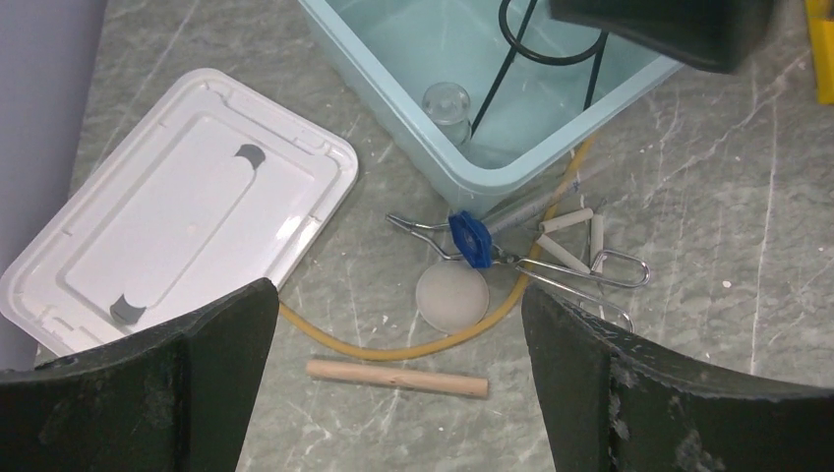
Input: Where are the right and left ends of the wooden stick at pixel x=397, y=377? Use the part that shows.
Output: x=488, y=388 and x=306, y=367
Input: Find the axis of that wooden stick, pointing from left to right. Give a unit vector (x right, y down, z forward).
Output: (0.99, 0.09, -0.06)
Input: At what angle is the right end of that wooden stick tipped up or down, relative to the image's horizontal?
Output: Down by 7 degrees
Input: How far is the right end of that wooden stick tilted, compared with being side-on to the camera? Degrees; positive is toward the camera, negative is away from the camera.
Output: 4
